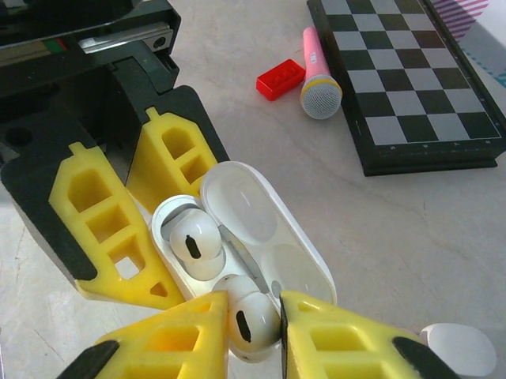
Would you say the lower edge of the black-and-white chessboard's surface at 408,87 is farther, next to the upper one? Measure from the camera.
nope
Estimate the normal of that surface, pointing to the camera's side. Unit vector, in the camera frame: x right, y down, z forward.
[0.07, -0.47, -0.88]
